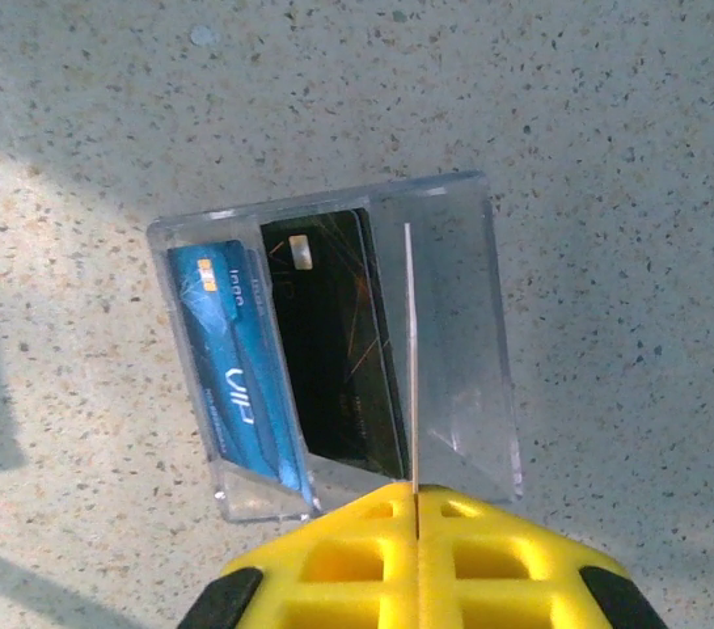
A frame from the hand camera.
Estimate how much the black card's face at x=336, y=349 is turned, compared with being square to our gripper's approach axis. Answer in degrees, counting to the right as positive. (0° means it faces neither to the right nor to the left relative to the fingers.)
-36

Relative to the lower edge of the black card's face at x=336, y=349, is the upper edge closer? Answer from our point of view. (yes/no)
Yes

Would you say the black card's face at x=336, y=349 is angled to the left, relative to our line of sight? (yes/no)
Yes

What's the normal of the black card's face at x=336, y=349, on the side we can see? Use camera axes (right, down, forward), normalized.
x=-0.67, y=0.26, z=-0.69

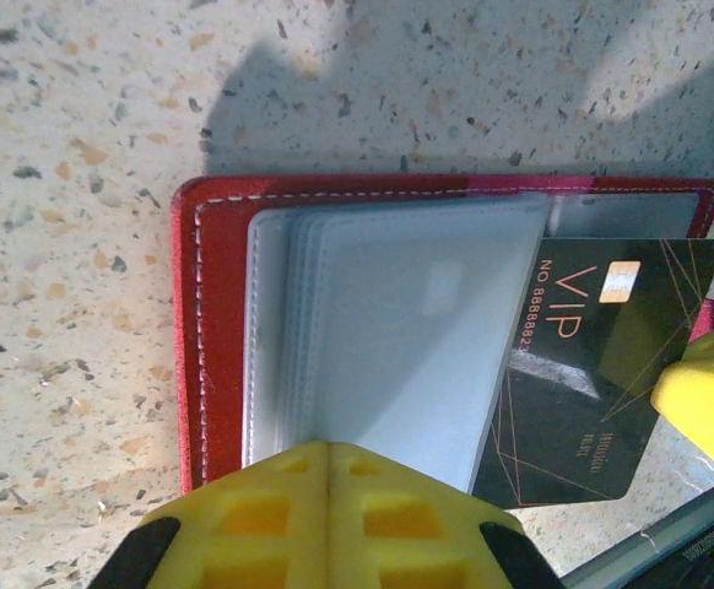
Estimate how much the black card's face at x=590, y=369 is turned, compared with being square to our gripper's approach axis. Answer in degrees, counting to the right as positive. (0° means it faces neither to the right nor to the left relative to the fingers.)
18

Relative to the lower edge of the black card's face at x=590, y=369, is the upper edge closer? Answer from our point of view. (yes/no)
Yes

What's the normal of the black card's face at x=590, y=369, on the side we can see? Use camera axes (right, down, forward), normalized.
x=0.35, y=0.40, z=-0.85

